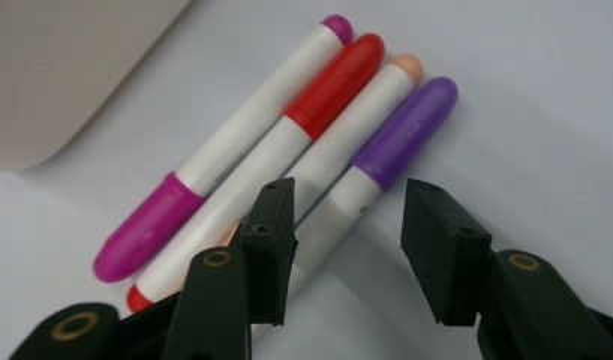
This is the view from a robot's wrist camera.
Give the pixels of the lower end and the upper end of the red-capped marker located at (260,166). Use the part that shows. (132,309) and (378,36)
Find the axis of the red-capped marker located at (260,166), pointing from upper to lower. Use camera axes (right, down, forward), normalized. x=-0.66, y=0.75, z=-0.05
